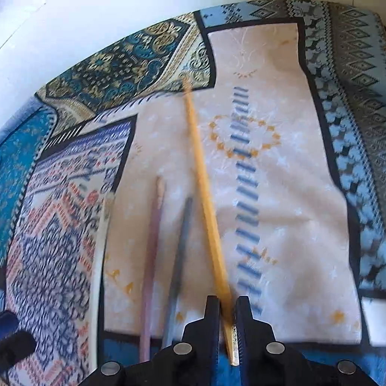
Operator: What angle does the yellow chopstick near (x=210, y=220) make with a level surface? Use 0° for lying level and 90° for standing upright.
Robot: 0°
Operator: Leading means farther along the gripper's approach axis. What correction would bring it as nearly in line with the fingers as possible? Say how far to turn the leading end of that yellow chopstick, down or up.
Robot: Turn it 58° down
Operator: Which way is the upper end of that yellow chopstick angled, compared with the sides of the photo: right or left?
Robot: Left
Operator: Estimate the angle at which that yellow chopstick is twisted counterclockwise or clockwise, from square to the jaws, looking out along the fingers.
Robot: 13° counterclockwise
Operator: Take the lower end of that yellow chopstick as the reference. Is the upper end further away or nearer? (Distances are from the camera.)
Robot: Further away
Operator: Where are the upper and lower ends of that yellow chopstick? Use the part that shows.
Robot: (x=185, y=75) and (x=237, y=365)
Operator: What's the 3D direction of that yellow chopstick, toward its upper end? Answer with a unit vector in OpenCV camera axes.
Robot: (-0.13, -0.84, 0.52)
